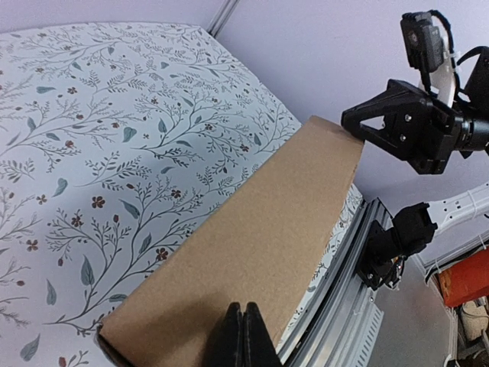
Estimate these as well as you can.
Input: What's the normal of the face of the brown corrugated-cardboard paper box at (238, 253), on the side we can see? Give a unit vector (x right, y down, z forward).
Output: x=0.25, y=-0.71, z=-0.66
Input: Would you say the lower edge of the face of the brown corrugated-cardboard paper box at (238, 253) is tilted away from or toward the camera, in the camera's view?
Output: Toward the camera.
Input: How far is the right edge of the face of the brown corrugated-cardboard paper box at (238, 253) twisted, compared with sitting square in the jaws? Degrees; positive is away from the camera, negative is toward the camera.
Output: 14
